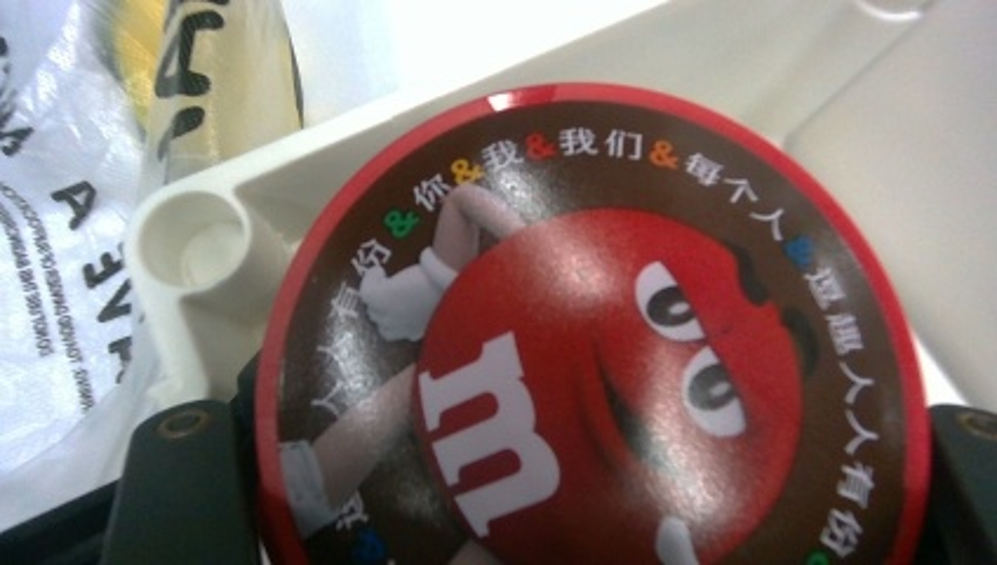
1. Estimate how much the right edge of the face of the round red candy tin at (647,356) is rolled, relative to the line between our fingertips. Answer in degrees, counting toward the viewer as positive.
1
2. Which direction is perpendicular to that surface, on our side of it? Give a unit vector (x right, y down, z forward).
[0.00, -0.21, -0.98]
